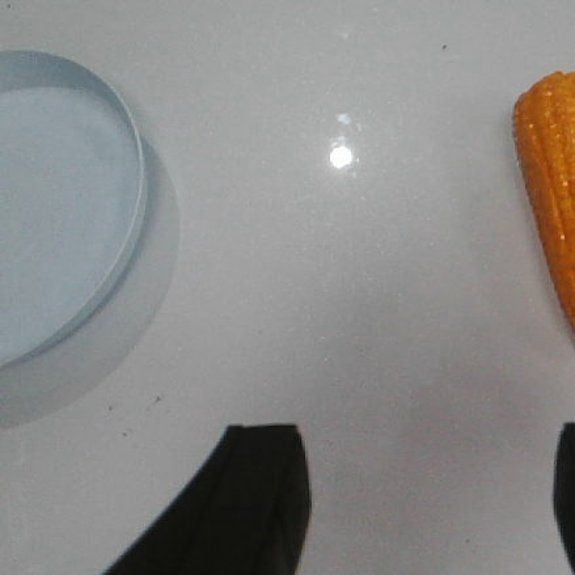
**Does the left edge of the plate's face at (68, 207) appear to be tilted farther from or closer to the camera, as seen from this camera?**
farther from the camera

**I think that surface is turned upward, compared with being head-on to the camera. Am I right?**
yes

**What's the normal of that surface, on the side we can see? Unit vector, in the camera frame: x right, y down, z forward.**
[-0.27, -0.33, -0.90]

